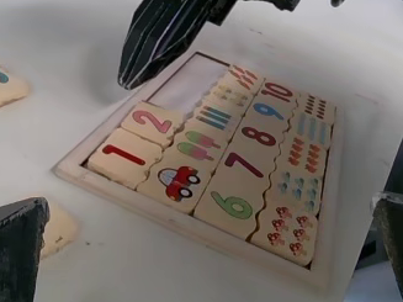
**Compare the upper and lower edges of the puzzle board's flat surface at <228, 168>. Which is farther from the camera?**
upper

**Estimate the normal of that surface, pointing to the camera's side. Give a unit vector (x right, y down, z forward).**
[0.31, -0.78, -0.54]

